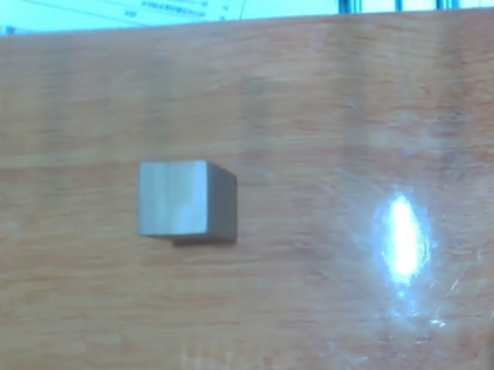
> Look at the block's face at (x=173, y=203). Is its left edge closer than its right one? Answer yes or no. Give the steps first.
Normal (right, down, forward): (-0.31, -0.18, -0.93)
Result: No.
